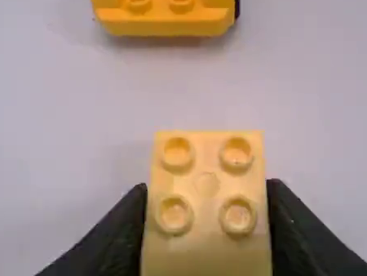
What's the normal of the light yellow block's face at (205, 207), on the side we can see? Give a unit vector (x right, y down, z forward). [-0.08, -0.32, -0.94]
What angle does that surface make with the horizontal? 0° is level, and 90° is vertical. 3 degrees
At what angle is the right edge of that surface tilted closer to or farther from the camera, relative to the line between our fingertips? Closer to the camera by 1 degree
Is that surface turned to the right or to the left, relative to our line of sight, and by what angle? To the left by 1 degree
